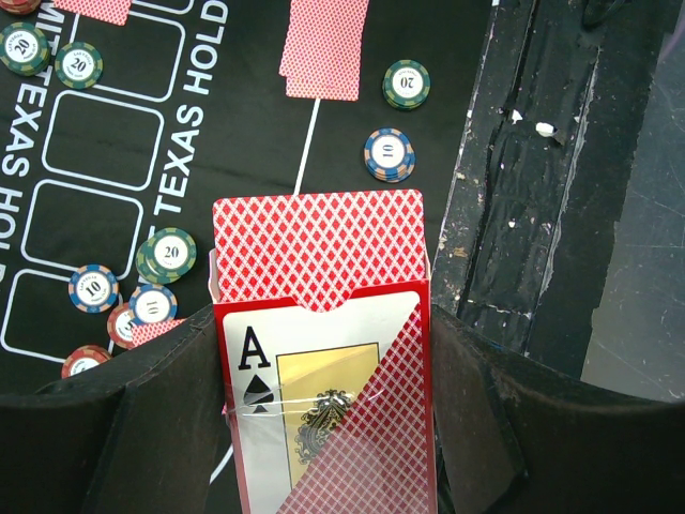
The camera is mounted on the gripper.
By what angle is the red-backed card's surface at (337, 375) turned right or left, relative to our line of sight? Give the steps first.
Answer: Normal (right, down, forward): (0.13, 0.08, -0.99)
Result: right by 7 deg
